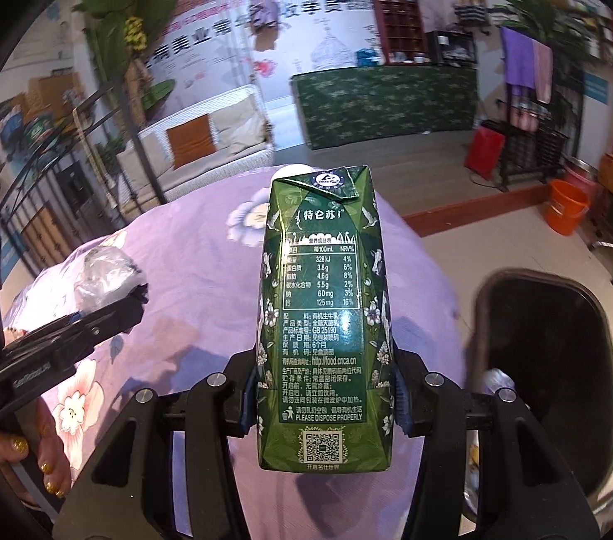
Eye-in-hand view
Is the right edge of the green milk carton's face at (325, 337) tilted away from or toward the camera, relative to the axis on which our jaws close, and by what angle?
toward by 1°
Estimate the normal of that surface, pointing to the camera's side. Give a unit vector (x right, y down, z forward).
x=-0.09, y=-0.35, z=-0.93
